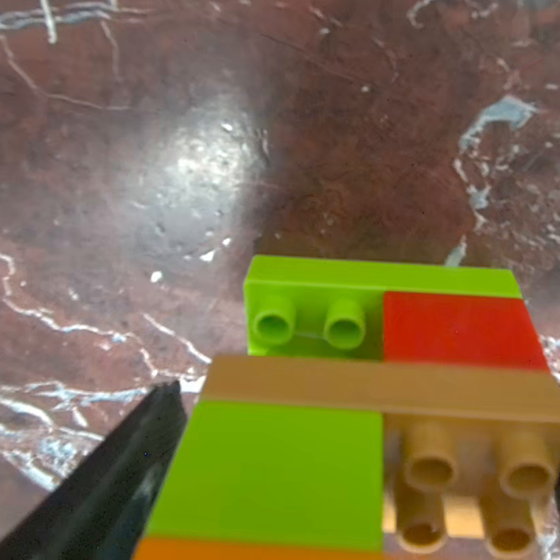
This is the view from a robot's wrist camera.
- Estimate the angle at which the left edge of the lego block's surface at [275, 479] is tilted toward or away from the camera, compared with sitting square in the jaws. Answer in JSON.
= {"direction": "toward", "degrees": 2}
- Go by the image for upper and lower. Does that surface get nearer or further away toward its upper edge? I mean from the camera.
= Further away.
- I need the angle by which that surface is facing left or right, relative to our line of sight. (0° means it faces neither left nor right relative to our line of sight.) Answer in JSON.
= {"direction": "left", "degrees": 4}
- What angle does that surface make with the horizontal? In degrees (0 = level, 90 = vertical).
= 89 degrees.
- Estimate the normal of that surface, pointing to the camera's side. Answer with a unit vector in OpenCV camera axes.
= x=-0.05, y=-0.79, z=-0.61
